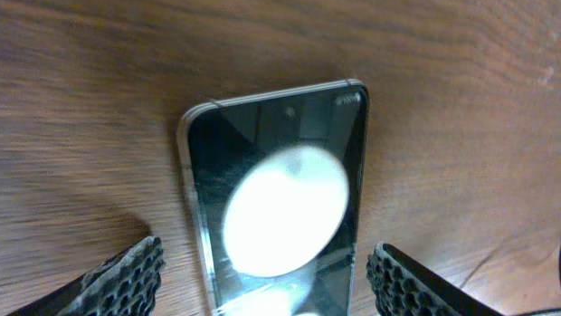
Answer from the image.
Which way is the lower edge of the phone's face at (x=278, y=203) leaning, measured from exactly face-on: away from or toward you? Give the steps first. Normal (right, down, forward): (0.48, 0.35, -0.80)
Result: away from me
